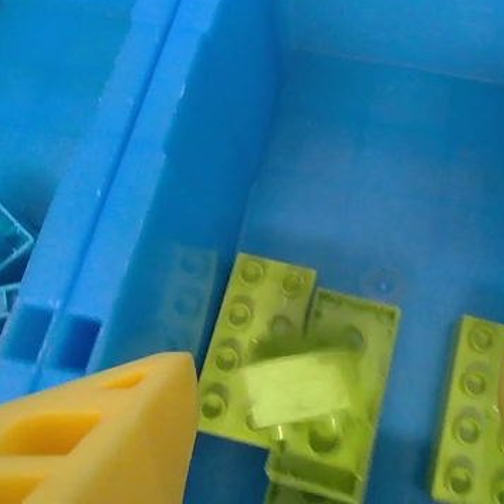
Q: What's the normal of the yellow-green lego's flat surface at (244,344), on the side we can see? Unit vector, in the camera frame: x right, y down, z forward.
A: x=-0.12, y=-0.23, z=-0.97
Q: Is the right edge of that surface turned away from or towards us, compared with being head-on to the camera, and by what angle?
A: Towards by 8°.
